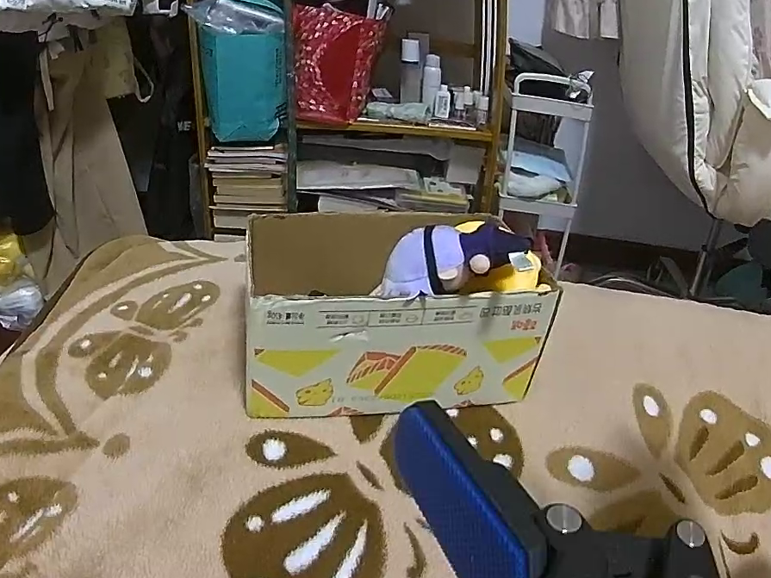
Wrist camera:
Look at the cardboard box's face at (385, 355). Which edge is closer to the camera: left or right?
the left edge
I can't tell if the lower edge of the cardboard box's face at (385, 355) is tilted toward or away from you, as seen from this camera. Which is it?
away from me
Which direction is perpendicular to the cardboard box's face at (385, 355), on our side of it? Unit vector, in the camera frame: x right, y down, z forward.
(0.25, 0.54, -0.81)
